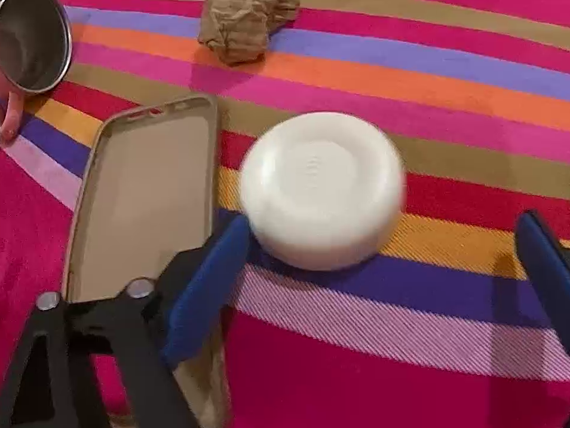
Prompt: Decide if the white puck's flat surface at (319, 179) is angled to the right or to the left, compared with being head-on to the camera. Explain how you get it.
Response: Normal (right, down, forward): (-0.29, -0.41, -0.87)
Result: left

